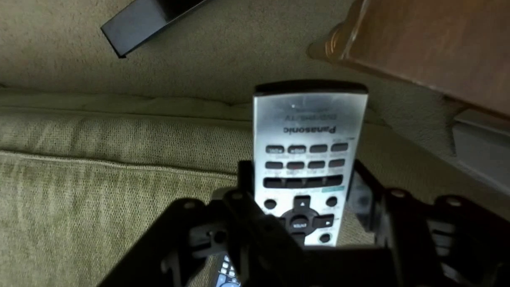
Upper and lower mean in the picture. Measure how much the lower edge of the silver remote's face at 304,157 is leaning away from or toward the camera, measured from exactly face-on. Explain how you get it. Normal (right, down, forward): x=0.10, y=0.41, z=-0.91
Result: 28 deg away.
